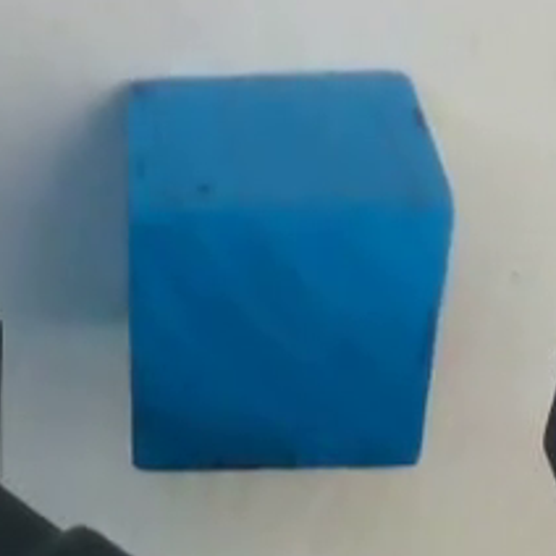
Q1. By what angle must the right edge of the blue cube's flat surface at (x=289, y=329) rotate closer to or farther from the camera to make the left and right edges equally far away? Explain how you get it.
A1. Normal (right, down, forward): x=0.05, y=0.48, z=-0.88
Result: Turn it 4 deg closer to the camera.

